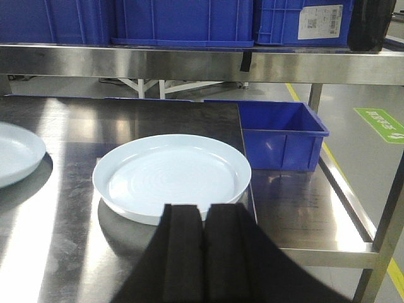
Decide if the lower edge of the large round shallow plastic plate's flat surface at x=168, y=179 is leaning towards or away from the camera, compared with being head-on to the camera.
towards the camera

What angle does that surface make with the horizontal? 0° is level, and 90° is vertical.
2 degrees

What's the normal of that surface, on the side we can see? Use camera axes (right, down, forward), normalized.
x=0.01, y=-0.87, z=-0.50

